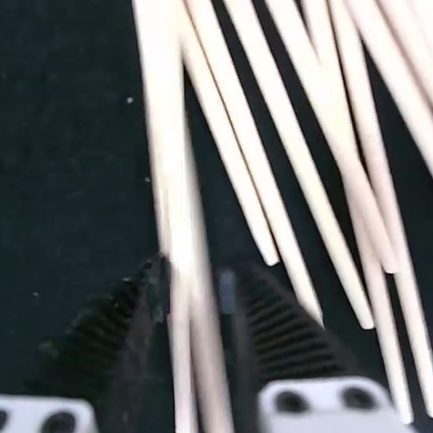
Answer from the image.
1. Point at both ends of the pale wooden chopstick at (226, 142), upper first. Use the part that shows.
(175, 8) and (273, 264)
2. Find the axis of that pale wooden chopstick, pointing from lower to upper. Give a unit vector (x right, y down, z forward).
(-0.36, -0.85, -0.39)
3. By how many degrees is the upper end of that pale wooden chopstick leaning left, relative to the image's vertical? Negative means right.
21
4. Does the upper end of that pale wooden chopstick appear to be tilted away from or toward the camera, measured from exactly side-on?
Toward.
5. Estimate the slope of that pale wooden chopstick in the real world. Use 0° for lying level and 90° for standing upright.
2 degrees.
